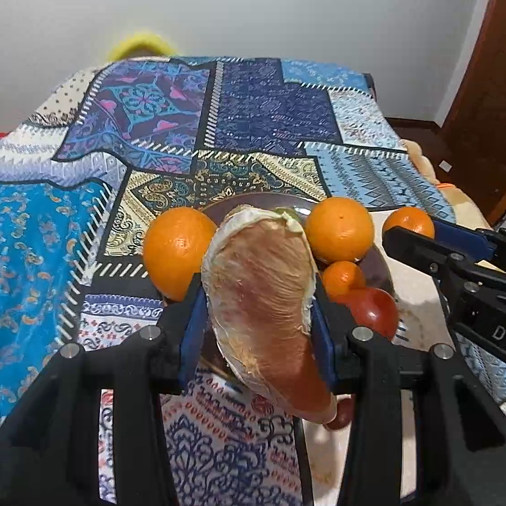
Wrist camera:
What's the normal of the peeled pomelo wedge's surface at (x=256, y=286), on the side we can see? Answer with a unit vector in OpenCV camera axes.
x=-0.30, y=0.37, z=-0.88
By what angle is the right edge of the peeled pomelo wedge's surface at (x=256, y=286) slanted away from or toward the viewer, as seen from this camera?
Toward the viewer by 19 deg.
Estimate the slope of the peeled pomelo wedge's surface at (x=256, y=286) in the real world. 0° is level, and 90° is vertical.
59 deg.
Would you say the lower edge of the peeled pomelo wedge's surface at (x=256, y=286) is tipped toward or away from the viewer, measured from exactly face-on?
Away from the viewer.
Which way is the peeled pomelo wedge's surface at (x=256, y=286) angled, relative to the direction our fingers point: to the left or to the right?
To the left.
